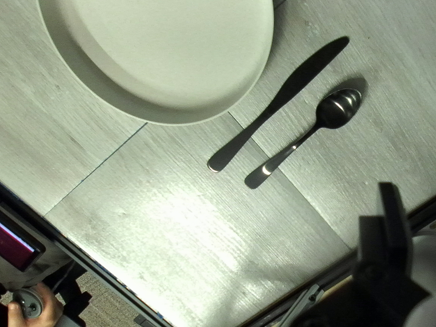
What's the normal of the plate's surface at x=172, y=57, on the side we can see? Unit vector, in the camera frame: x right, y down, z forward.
x=-0.28, y=0.32, z=-0.91
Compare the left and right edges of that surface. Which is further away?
Left
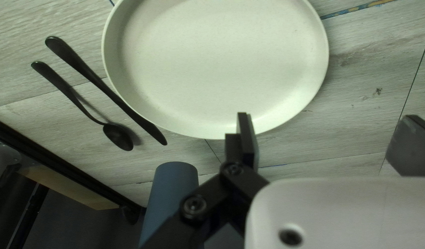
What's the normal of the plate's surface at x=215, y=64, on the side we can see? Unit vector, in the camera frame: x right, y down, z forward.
x=-0.04, y=0.79, z=-0.61
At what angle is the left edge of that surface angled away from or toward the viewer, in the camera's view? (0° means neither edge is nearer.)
3 degrees away
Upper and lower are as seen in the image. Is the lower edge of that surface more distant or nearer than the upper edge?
More distant
